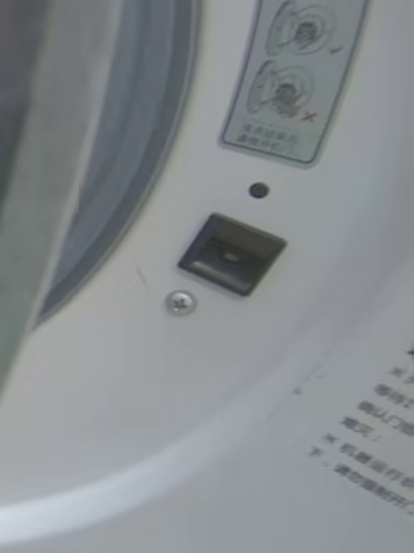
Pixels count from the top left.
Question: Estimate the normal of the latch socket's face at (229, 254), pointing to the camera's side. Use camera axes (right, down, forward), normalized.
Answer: (-0.22, 0.19, -0.96)

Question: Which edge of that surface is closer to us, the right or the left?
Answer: right

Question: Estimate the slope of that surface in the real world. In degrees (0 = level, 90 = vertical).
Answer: 89°

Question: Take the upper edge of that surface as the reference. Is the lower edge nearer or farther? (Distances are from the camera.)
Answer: farther

